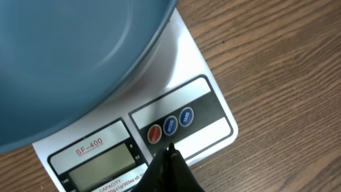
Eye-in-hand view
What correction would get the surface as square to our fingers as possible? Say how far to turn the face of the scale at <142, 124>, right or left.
turn it 3° left
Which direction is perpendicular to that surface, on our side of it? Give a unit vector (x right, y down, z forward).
x=0.04, y=0.04, z=-1.00
